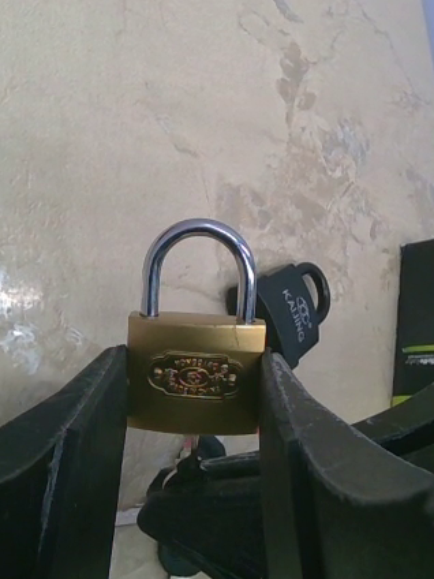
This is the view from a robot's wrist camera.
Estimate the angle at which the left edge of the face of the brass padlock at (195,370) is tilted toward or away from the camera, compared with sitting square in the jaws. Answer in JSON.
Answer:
{"direction": "away", "degrees": 6}
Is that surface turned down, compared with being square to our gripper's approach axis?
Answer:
No.
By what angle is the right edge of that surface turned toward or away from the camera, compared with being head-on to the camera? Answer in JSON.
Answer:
{"direction": "toward", "degrees": 8}
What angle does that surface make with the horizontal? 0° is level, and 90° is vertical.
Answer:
53 degrees.
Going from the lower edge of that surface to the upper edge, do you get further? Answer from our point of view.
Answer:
No.
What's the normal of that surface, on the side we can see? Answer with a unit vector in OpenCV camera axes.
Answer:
x=-0.09, y=0.15, z=-0.98
